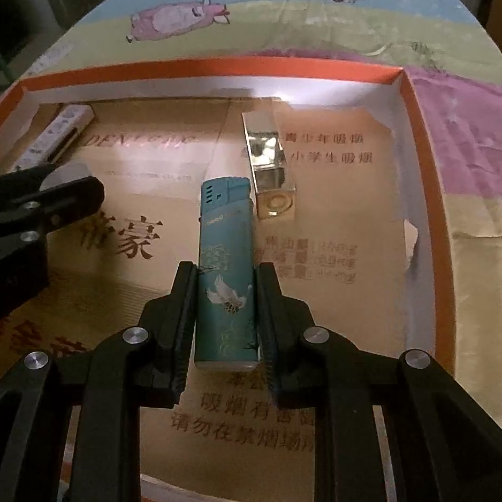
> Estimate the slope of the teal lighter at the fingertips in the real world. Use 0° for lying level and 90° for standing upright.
4 degrees
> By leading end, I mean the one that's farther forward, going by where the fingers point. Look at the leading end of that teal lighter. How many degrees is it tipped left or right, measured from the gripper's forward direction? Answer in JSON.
{"direction": "left", "degrees": 1}
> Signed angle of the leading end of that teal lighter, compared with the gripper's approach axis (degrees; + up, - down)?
33
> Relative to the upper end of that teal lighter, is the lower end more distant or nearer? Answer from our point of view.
Nearer
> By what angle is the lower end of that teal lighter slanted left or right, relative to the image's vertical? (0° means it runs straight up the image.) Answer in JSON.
{"direction": "none", "degrees": 0}
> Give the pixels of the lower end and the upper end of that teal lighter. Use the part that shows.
(225, 371) and (224, 177)
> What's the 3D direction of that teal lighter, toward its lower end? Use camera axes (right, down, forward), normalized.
[0.05, 0.86, -0.51]
